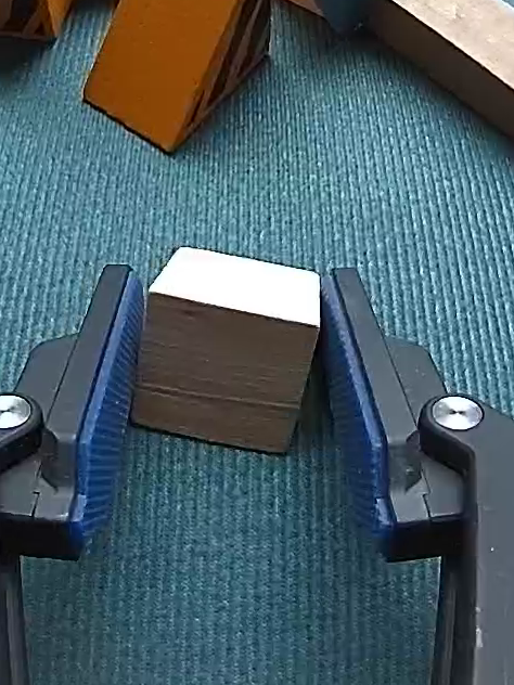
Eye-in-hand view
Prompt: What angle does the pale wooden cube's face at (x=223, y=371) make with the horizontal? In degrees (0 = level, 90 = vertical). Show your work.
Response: Normal (right, down, forward): [-0.10, 0.48, -0.87]
Up: [0.04, -0.34, -0.94]
Result: 49 degrees.

